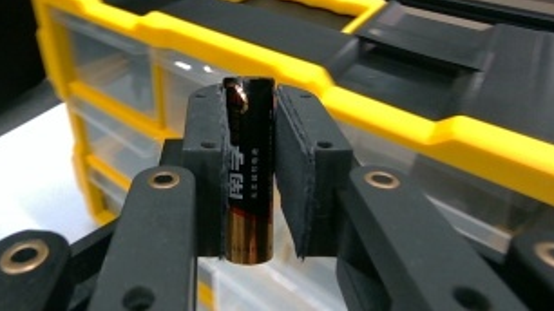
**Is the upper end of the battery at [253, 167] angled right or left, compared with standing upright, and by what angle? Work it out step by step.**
Ends: upper [253, 78]; lower [253, 262]
Axis, lower to upper (right, down, forward): (0.01, -0.99, -0.12)
Up: (0.11, -0.75, -0.65)
Result: 6° left.

